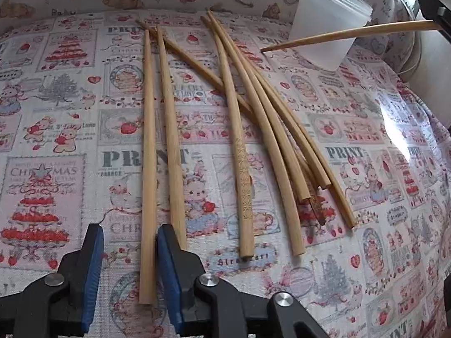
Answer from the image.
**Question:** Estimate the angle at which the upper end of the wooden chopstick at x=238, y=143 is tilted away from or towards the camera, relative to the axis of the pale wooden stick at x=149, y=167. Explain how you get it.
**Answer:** Ends: upper x=215, y=32; lower x=246, y=257
Axis, lower to upper (right, down, forward): (-0.06, -0.87, 0.49)
Other ends: upper x=147, y=30; lower x=146, y=304
Other axis, lower to upper: (-0.15, -0.85, 0.50)
Result: 0°

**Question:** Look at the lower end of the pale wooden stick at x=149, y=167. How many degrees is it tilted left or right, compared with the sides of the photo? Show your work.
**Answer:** Ends: lower x=146, y=304; upper x=147, y=30
Result: 0°

